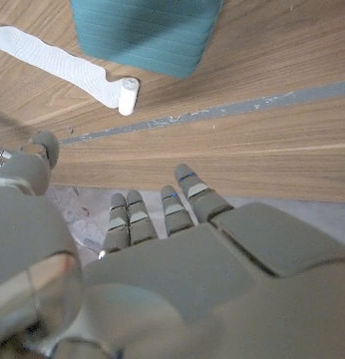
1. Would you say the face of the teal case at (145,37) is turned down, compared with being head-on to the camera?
yes
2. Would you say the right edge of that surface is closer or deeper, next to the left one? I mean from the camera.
closer
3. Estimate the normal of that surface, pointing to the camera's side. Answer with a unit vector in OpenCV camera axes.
[-0.25, 0.88, -0.41]
